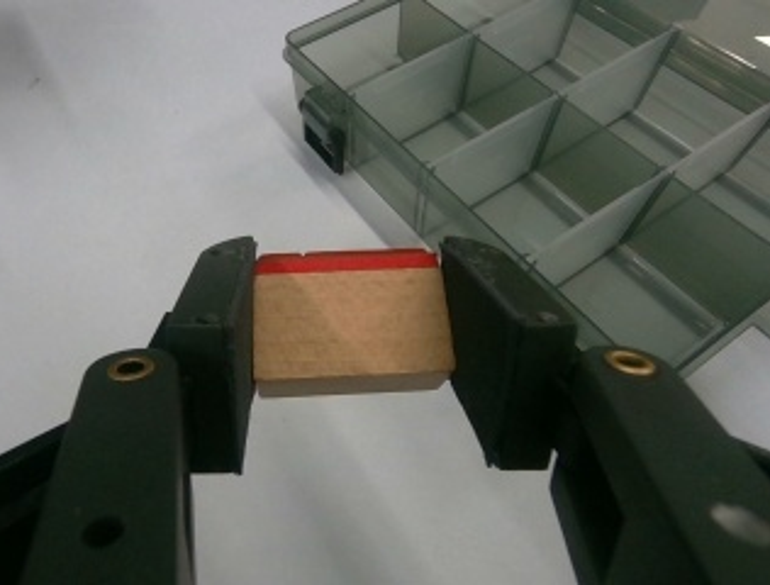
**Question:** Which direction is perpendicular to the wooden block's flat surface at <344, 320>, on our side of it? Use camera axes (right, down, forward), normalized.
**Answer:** x=0.13, y=-0.35, z=-0.93

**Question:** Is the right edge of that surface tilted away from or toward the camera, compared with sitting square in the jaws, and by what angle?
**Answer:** 0°

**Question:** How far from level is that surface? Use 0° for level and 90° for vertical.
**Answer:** 11°

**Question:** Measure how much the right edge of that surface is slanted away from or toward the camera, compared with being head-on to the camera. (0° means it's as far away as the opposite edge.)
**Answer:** 4° away

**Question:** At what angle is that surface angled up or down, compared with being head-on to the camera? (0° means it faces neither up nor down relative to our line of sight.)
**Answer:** 17° up

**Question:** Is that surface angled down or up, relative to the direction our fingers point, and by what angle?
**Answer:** 38° up

